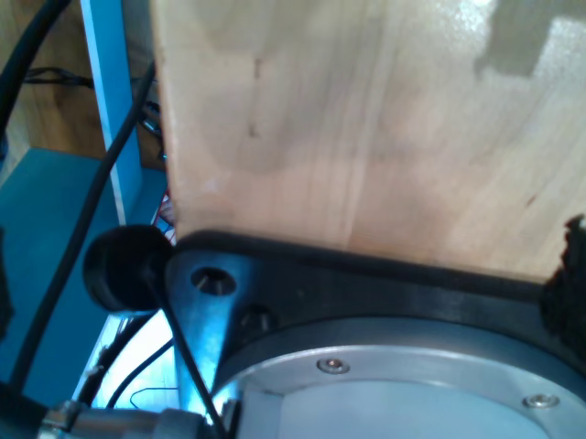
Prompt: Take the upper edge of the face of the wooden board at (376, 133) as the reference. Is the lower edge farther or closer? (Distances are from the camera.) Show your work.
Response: Normal (right, down, forward): x=-0.13, y=0.70, z=-0.70
Result: farther

